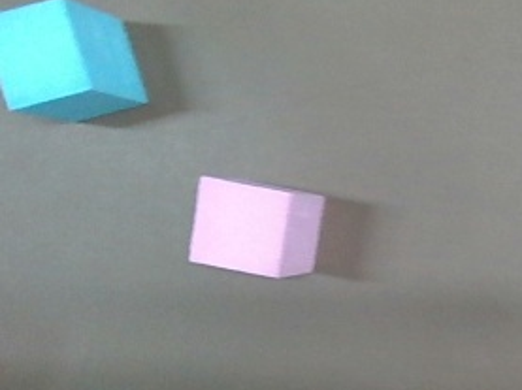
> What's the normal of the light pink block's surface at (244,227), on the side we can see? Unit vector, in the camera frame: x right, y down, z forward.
[-0.45, -0.05, -0.89]
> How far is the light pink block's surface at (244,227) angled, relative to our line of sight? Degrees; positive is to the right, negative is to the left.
-28
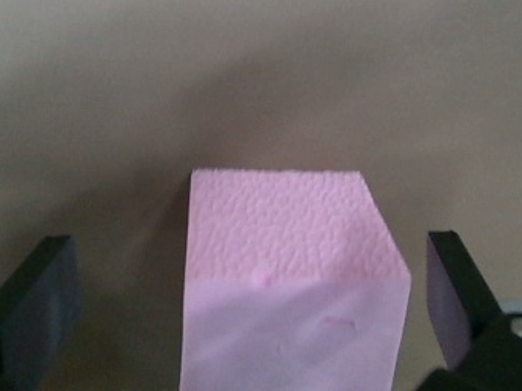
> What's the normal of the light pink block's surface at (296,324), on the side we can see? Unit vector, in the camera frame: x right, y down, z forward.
[0.05, 0.48, -0.88]
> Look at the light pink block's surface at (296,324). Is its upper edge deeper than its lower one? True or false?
False
